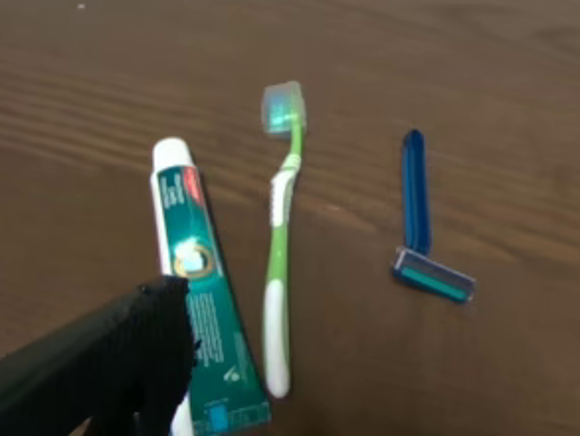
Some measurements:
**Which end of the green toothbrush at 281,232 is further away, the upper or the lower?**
The upper end

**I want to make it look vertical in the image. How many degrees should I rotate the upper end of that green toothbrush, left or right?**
Turn it 3 degrees left

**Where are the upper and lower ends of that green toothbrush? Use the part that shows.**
290,82 and 271,398

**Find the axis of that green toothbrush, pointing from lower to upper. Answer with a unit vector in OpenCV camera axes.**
(0.01, -0.72, 0.69)

